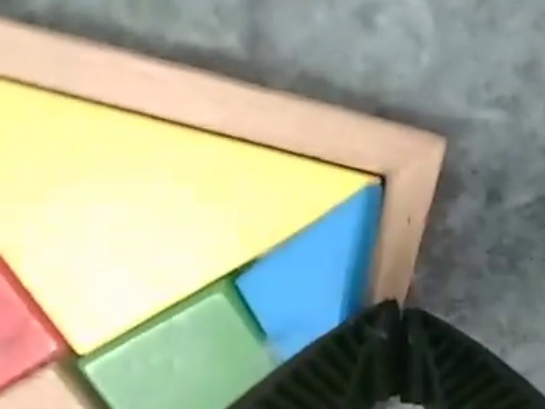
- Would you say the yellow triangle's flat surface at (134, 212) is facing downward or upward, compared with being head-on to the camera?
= Down.
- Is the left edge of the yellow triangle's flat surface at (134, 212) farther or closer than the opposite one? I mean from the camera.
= Farther.
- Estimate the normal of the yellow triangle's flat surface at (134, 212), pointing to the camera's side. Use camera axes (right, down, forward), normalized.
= [-0.25, 0.19, -0.95]
